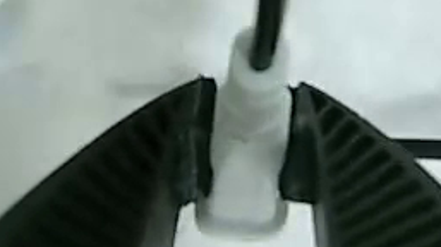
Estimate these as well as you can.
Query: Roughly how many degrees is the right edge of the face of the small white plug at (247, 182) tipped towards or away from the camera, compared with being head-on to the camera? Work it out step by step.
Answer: Normal (right, down, forward): [-0.03, 0.52, -0.85]
Result: 0°.
